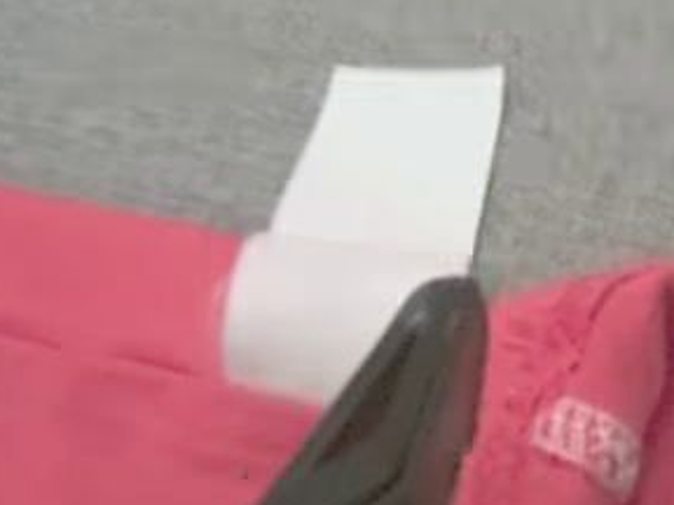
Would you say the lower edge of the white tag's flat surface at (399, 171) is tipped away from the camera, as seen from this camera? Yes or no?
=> no
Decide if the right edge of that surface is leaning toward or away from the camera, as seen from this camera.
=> toward
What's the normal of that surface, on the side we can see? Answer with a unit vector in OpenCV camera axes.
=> [-0.29, -0.52, -0.80]
